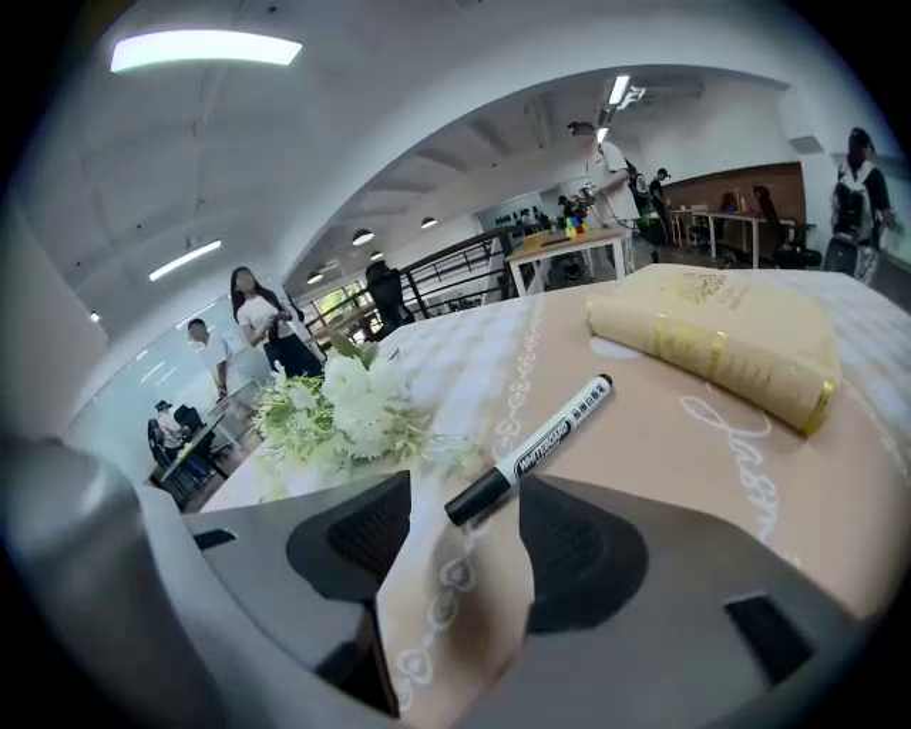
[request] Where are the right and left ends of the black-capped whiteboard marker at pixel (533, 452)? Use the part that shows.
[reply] (609, 376) and (449, 519)
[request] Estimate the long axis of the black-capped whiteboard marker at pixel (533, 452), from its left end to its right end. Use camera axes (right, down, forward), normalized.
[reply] (0.81, -0.52, 0.26)
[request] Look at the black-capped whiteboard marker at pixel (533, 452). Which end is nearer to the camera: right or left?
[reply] Left
